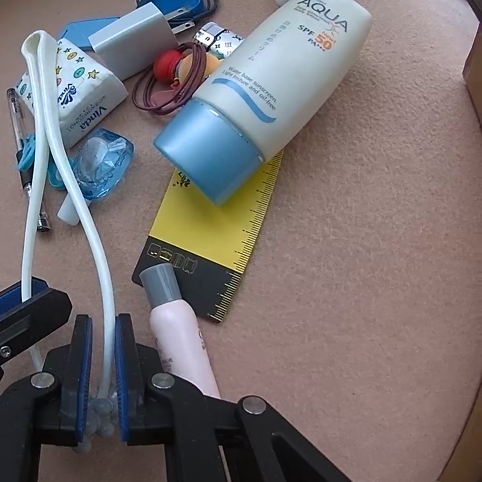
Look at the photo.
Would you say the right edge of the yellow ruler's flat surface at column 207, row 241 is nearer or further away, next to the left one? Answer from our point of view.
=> nearer
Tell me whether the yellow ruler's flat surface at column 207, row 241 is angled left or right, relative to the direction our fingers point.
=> left
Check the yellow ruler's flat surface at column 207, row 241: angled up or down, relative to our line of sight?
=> up
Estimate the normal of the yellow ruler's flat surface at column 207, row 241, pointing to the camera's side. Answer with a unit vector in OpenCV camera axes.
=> x=-0.08, y=-0.20, z=-0.98
